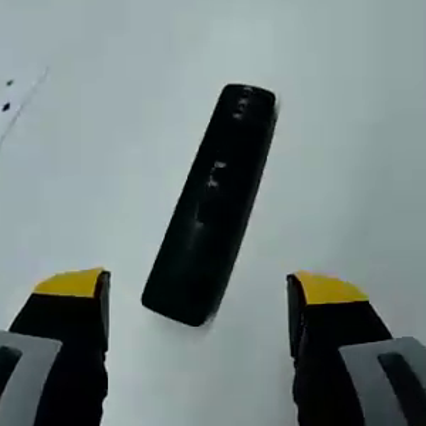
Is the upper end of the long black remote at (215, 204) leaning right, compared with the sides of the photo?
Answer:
yes
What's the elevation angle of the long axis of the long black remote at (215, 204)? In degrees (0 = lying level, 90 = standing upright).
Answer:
1 degree
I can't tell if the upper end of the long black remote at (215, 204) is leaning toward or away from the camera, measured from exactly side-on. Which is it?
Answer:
away from the camera
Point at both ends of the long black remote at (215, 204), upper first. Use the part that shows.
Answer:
(252, 85) and (175, 320)
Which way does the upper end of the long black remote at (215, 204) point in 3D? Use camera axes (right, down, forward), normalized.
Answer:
[0.30, -0.94, 0.17]
